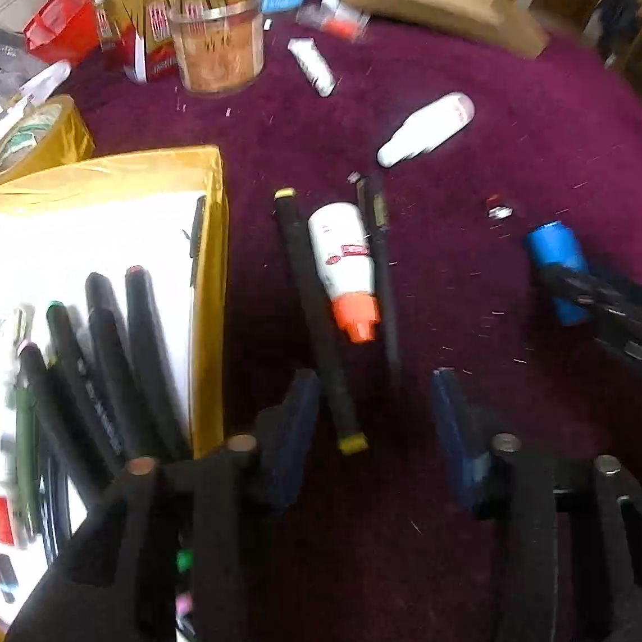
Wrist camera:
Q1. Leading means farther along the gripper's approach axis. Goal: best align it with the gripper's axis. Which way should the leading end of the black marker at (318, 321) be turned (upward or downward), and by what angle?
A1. turn it 51° downward

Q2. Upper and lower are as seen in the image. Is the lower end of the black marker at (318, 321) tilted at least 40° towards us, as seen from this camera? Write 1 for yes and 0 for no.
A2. 0

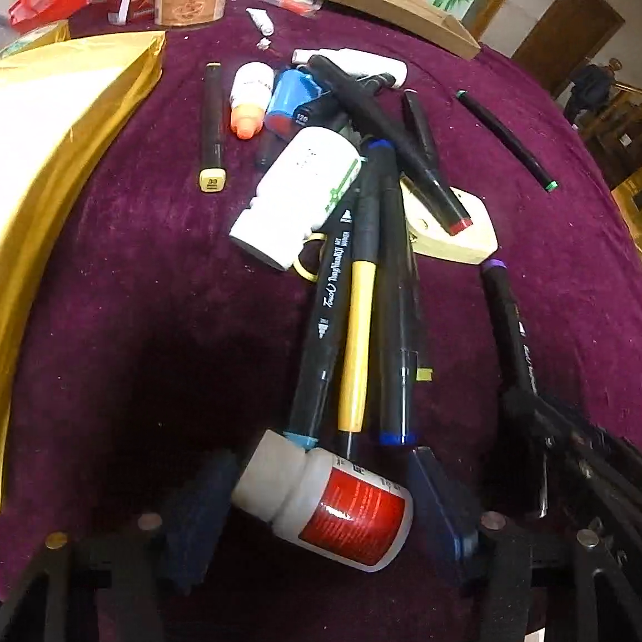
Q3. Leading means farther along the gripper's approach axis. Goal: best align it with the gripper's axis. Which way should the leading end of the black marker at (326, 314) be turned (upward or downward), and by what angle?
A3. turn it 64° downward

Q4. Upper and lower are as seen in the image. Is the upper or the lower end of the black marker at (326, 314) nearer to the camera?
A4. the lower end

